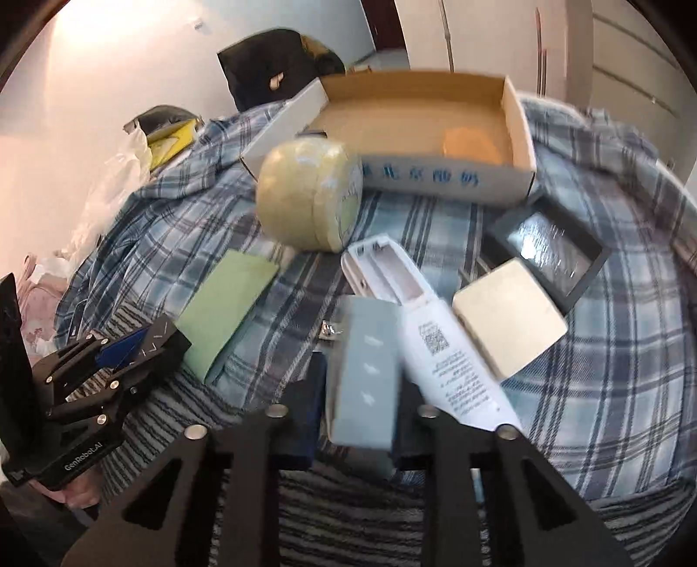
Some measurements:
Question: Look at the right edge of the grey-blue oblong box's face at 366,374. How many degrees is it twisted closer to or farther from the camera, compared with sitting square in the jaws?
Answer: 8° farther

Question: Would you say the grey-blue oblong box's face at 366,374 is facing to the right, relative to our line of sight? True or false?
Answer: true

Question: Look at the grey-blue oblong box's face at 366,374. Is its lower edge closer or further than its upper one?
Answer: closer

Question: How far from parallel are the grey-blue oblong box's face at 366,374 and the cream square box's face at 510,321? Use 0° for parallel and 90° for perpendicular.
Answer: 26°

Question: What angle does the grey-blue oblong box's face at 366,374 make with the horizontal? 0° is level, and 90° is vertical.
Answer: 26°

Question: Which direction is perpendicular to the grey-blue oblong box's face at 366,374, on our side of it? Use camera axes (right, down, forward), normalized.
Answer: (0.15, -0.66, -0.74)

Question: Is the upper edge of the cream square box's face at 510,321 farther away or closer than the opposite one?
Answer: farther away

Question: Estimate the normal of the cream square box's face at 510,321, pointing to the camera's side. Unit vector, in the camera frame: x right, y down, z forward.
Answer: (-0.27, -0.49, -0.83)

